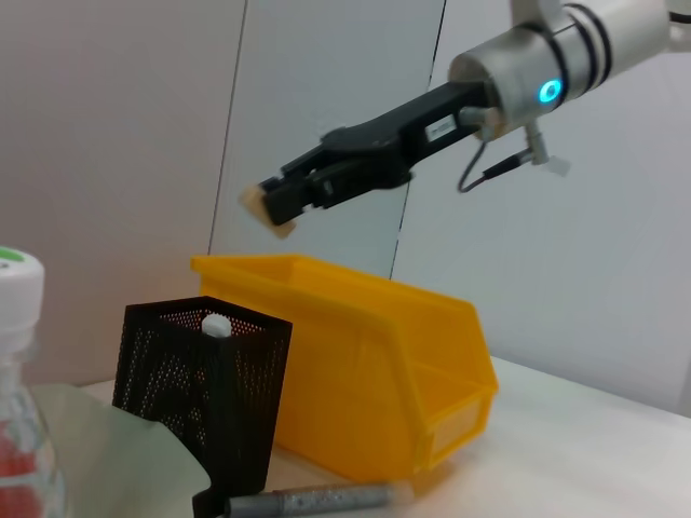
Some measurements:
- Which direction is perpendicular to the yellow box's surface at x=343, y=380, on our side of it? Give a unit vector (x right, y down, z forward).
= (-0.54, 0.12, -0.83)
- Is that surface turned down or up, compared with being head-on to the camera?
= Down.
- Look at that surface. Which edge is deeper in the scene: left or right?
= The left edge.
